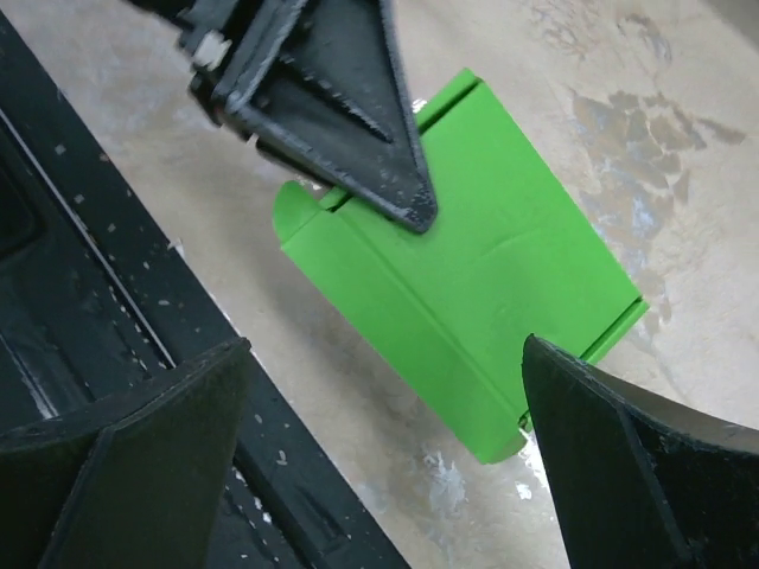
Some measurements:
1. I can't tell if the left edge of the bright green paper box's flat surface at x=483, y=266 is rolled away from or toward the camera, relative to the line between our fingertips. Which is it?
Toward
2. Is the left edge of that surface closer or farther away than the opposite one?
Closer
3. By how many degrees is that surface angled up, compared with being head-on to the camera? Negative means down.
-1
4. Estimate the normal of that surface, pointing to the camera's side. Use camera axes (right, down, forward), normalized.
x=0.19, y=0.06, z=-0.98
